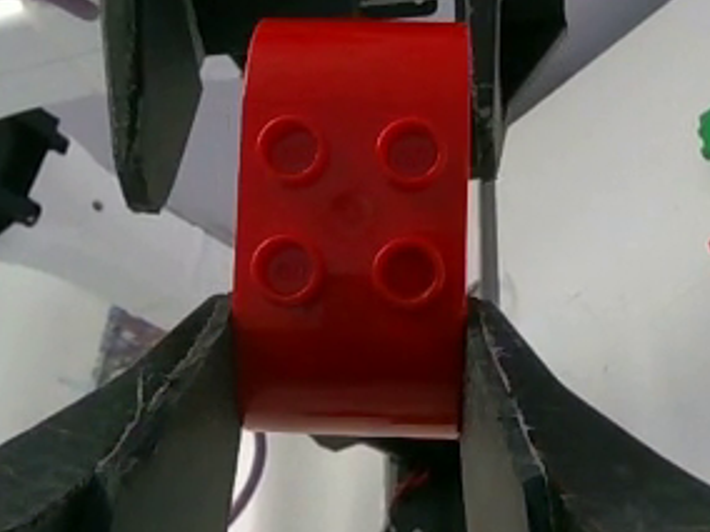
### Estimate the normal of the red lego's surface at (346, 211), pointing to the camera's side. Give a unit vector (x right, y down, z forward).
x=-0.05, y=-0.08, z=-1.00

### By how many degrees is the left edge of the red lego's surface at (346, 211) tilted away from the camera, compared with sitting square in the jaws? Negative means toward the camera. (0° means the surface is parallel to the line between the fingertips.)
0

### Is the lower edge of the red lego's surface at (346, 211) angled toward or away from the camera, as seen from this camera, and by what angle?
8 deg toward

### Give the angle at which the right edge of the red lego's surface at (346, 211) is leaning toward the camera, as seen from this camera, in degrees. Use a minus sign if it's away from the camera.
4

